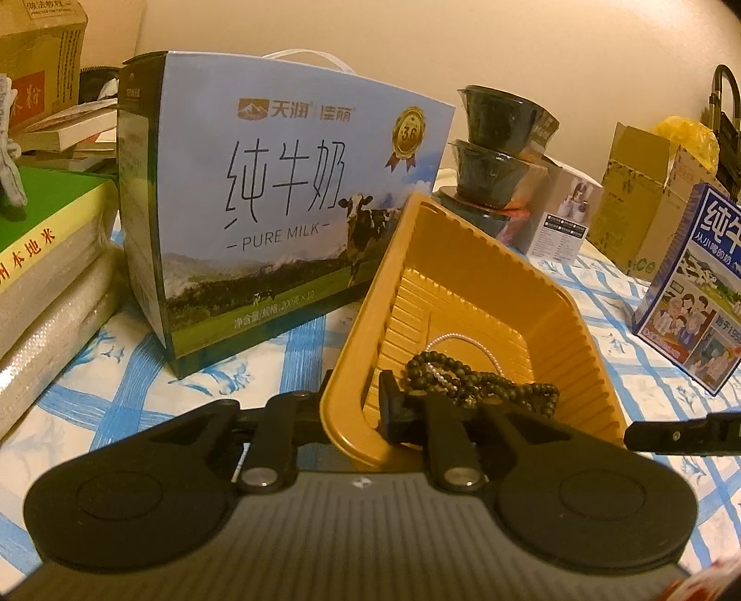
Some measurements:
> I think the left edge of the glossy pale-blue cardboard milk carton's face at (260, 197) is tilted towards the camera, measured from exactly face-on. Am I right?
Yes.
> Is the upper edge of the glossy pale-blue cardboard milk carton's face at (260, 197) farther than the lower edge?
No.
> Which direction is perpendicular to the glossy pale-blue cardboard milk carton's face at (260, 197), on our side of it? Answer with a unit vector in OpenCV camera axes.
x=0.73, y=0.50, z=-0.45
